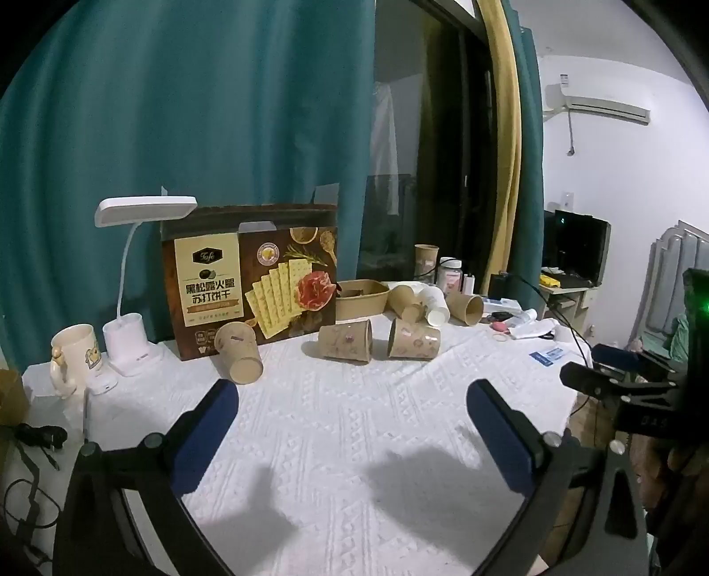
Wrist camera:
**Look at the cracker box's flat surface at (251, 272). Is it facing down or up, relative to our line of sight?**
Down

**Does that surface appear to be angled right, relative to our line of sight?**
Yes

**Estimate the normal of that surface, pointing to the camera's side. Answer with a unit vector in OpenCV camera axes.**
[0.58, 0.26, -0.78]

